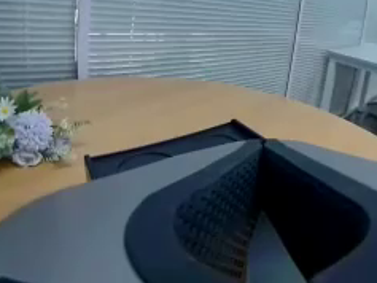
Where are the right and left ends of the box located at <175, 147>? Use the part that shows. <256, 122> and <86, 168>
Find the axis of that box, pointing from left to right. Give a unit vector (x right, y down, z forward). x=0.88, y=-0.24, z=0.42
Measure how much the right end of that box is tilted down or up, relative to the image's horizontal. 15° up
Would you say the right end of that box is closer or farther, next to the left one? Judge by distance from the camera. Farther
